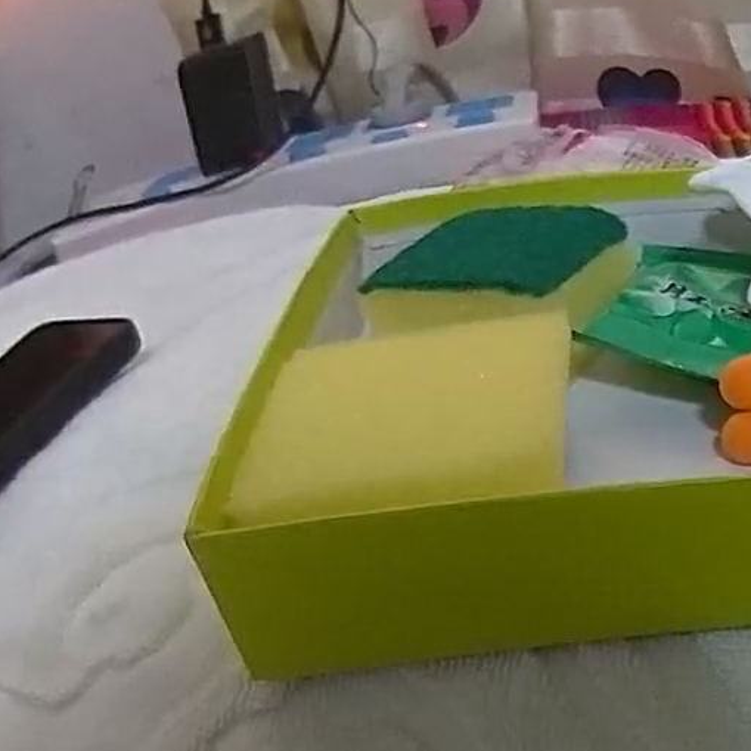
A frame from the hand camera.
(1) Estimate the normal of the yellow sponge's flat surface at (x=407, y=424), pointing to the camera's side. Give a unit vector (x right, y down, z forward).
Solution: x=-0.25, y=-0.82, z=-0.52
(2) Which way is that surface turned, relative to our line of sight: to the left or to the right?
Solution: To the left
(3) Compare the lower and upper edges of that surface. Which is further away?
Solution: The upper edge
